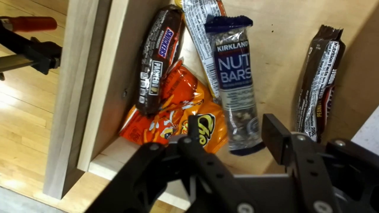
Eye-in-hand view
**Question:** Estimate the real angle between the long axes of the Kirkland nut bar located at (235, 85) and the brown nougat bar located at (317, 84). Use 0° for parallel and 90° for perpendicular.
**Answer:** 11 degrees.

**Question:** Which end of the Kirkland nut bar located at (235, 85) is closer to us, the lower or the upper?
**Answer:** Upper.

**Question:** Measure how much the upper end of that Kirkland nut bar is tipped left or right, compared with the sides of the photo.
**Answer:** 9 degrees left.

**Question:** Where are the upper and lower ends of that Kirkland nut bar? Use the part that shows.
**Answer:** (224, 12) and (246, 155)

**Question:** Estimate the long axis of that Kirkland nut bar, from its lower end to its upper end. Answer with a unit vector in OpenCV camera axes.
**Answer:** (-0.20, -0.95, -0.25)

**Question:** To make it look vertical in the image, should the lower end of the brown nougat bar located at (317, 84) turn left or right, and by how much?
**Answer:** Turn it 10 degrees right.

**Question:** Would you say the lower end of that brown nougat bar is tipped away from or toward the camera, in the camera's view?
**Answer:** Away.

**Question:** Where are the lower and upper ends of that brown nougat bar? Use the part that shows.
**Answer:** (308, 139) and (327, 24)

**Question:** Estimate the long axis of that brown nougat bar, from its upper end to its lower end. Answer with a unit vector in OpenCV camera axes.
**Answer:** (0.01, 0.95, 0.31)

